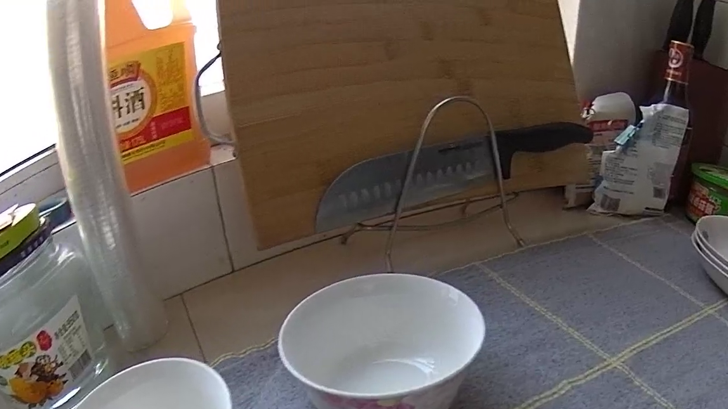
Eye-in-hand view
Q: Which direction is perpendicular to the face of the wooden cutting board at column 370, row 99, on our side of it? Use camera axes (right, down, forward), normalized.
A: [0.38, -0.10, -0.92]
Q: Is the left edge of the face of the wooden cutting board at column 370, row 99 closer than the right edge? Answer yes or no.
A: Yes
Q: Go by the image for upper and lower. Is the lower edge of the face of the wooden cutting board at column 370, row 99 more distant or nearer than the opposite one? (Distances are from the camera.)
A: Nearer
